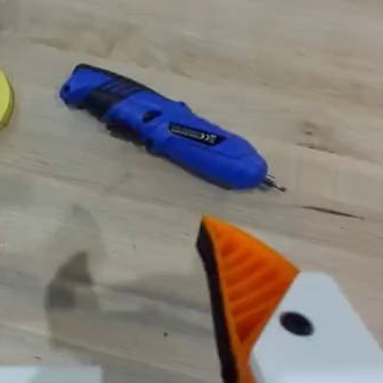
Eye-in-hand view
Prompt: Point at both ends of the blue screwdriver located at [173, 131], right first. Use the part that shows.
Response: [284, 191] and [68, 74]

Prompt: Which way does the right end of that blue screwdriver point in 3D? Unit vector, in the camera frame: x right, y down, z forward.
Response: x=0.86, y=0.51, z=0.01

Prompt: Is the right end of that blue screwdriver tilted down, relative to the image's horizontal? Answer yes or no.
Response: Yes.

